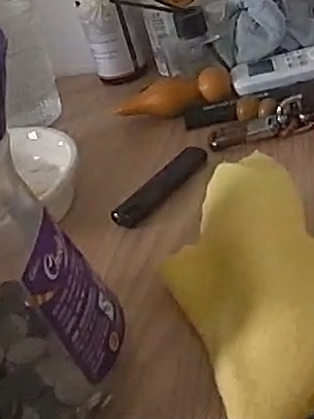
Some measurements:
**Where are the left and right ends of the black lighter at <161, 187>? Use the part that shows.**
<117, 227> and <204, 147>

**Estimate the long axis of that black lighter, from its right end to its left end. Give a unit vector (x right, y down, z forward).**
[-0.59, 0.56, -0.58]

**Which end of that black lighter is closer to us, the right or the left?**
Left.

